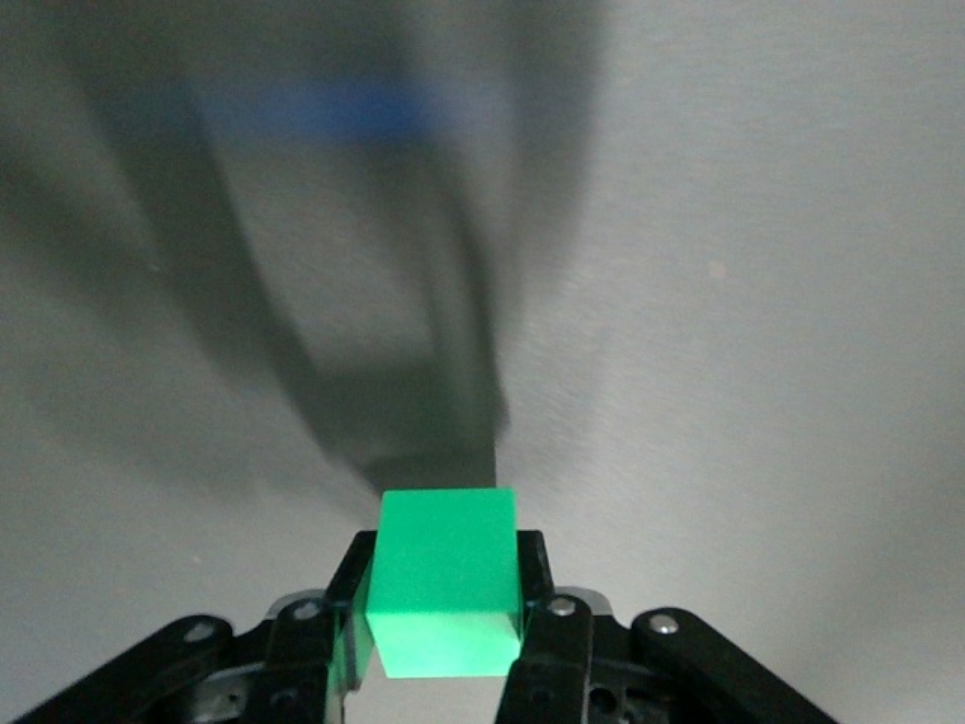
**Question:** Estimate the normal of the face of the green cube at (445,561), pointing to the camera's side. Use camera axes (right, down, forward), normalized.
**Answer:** x=0.03, y=-0.74, z=-0.67

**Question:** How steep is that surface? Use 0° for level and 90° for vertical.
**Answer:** 87 degrees.

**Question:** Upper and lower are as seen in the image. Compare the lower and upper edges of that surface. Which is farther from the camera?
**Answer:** Upper.

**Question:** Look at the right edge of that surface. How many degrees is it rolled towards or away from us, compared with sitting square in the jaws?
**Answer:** Away by 3 degrees.

